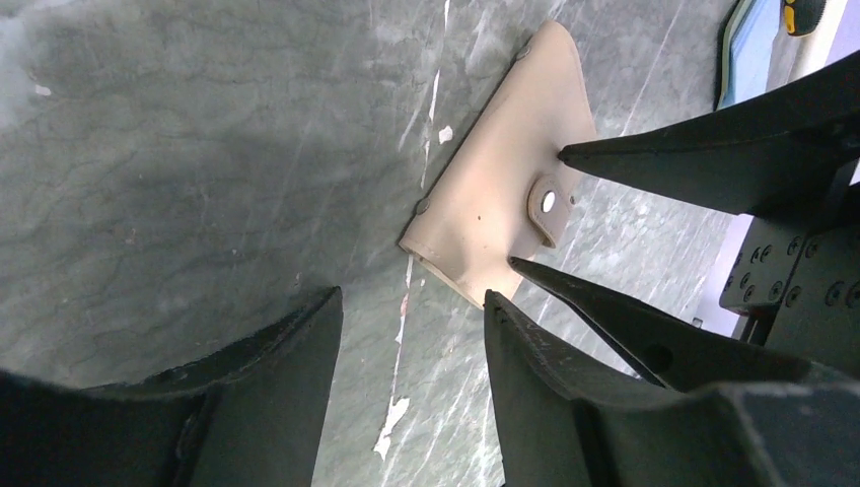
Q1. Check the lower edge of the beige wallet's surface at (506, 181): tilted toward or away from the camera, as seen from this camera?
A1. Away.

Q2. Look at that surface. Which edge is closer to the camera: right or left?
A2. The left edge.

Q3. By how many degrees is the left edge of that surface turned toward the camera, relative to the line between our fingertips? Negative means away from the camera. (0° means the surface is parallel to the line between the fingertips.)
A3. 38

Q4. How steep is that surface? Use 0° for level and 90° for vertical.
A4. 7°.

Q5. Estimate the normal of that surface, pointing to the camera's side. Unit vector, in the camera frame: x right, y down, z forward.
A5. x=0.61, y=0.29, z=-0.73

